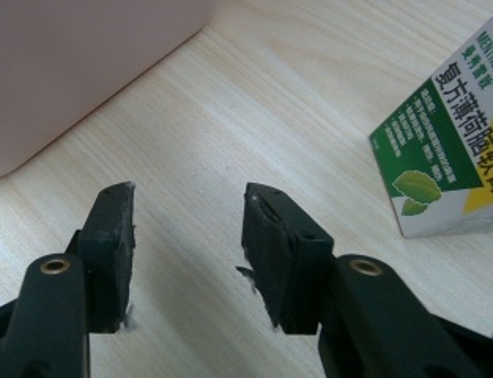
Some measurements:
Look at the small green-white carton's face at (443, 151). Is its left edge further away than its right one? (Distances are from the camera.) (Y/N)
Y
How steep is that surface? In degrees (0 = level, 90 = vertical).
89 degrees
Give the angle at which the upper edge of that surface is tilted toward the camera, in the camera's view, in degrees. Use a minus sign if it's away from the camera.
3
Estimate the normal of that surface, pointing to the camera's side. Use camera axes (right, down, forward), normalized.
x=-0.95, y=0.08, z=-0.29
